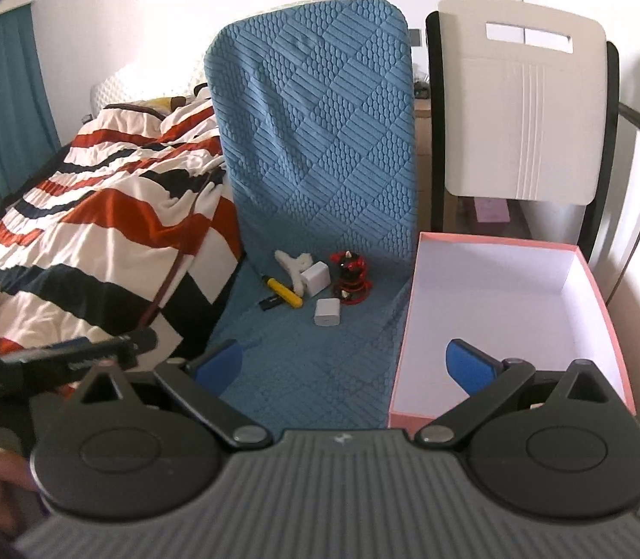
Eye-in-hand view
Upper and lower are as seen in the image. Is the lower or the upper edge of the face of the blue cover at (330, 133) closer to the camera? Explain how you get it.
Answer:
Normal (right, down, forward): (-0.30, 0.59, -0.75)
Result: The upper edge
